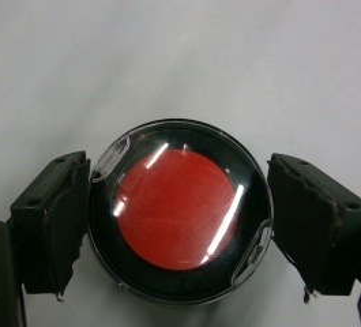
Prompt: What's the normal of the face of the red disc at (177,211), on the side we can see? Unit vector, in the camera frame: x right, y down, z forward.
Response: [0.09, -0.35, -0.93]

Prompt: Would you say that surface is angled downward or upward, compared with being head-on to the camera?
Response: Upward

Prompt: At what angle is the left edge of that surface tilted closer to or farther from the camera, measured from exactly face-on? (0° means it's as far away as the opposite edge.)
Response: 5 degrees closer to the camera

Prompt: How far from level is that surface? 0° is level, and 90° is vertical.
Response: 2 degrees

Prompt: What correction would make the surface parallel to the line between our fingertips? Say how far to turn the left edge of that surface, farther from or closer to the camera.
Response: 0 degrees

